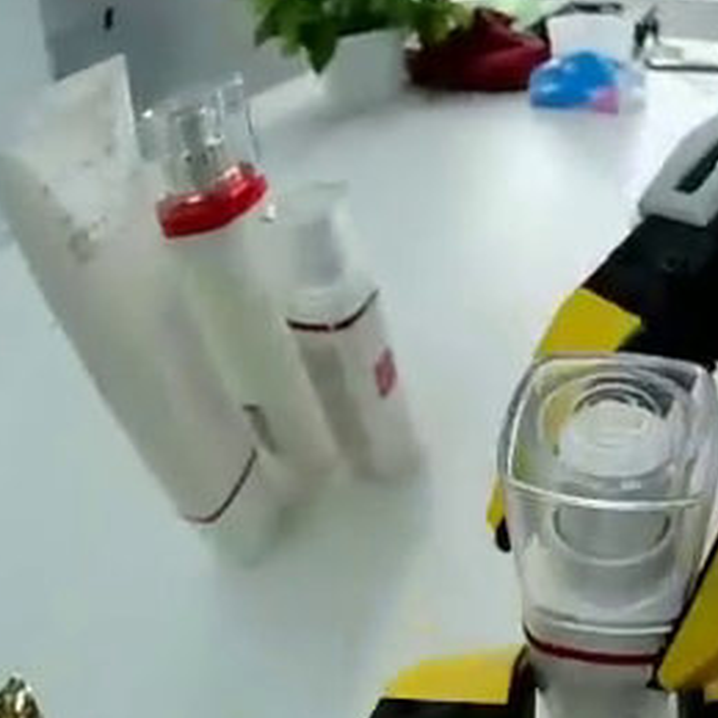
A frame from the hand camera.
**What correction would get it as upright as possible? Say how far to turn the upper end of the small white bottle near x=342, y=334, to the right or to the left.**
0°

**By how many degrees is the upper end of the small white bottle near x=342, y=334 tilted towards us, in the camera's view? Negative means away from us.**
27

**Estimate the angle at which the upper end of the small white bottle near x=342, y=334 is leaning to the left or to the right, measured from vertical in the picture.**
17° to the left

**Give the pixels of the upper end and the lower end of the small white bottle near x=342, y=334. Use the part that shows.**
x=302, y=188 and x=391, y=478

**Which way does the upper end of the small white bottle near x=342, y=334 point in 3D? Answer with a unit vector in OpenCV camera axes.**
x=-0.27, y=-0.84, z=-0.46

